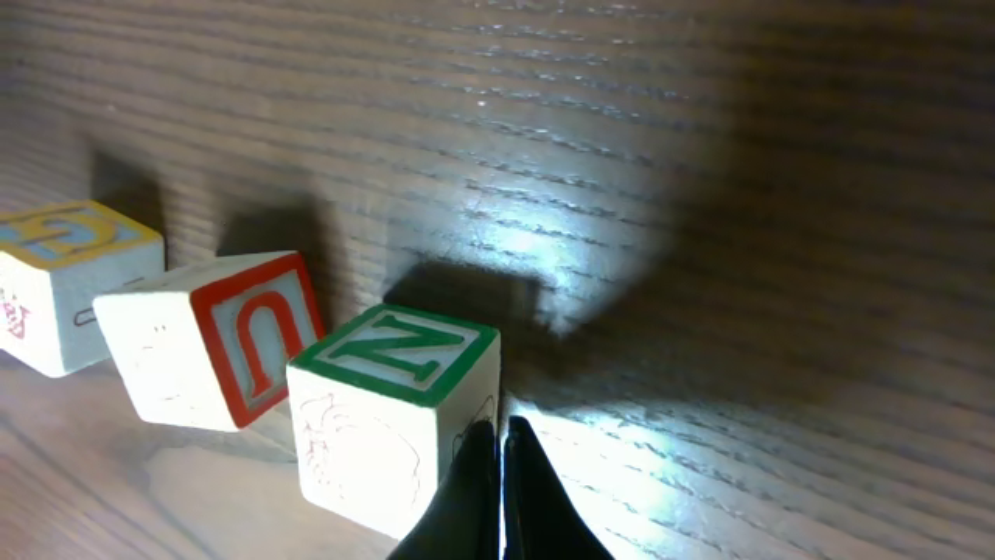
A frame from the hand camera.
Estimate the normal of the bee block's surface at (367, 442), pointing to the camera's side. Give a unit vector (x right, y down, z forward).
x=-0.33, y=0.29, z=-0.90

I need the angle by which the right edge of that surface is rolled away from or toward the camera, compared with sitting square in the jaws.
19 degrees toward.

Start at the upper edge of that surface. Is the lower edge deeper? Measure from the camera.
Yes.

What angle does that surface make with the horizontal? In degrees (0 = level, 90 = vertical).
3 degrees.

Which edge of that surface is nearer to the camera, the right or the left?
Right.

